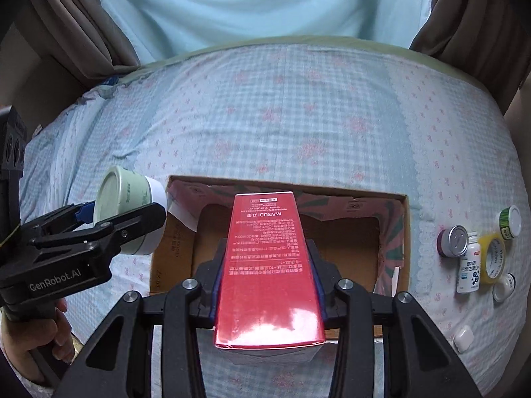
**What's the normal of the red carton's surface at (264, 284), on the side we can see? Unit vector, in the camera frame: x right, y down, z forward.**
(-0.03, -0.85, -0.53)

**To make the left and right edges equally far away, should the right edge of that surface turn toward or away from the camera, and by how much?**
turn it away from the camera by 2 deg

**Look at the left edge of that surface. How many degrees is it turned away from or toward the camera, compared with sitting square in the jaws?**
away by 2 deg

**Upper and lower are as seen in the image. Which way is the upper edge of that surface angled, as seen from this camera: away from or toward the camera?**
away

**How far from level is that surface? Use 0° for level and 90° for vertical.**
43 deg

